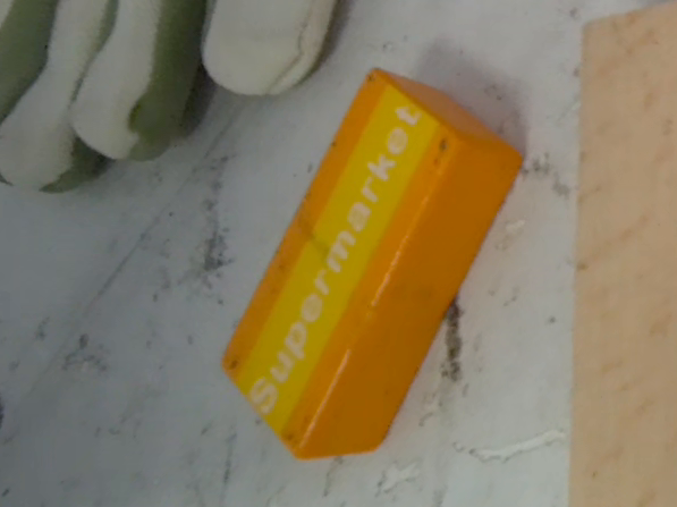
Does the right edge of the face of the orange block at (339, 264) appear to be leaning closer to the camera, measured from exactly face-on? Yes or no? yes
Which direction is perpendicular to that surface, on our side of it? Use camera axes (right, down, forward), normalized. [-0.81, -0.12, -0.57]
